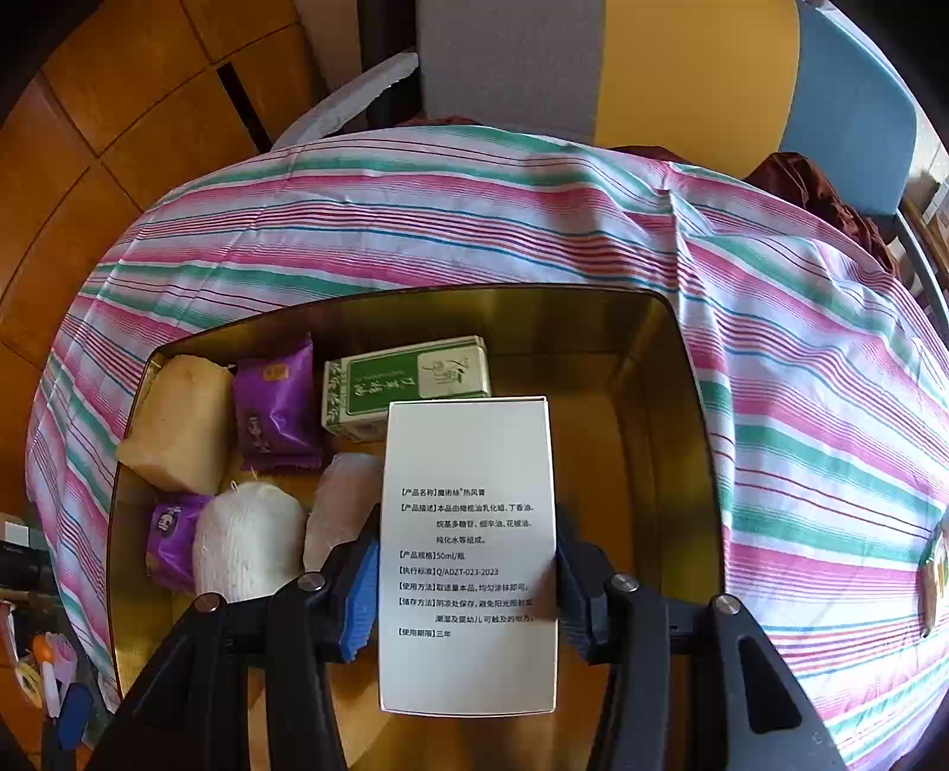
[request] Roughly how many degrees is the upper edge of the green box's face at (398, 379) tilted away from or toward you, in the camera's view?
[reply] away from me by 24 degrees
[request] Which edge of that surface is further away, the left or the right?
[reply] the left edge
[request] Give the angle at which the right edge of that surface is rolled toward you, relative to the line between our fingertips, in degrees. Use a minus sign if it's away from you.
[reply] 7
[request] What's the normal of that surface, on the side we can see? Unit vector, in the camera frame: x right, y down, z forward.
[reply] [-0.10, -0.38, -0.92]
